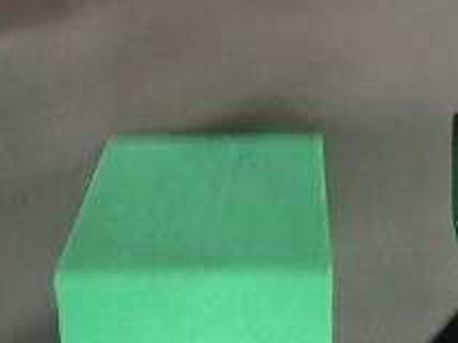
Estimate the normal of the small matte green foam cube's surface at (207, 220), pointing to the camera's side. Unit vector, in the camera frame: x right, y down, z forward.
x=-0.04, y=-0.85, z=-0.52
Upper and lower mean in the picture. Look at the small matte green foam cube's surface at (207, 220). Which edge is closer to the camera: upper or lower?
The lower edge.
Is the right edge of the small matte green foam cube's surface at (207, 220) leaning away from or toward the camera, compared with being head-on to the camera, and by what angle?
Toward the camera by 5°.
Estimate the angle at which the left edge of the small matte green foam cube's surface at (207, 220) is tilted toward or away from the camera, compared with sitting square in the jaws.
Away from the camera by 1°.
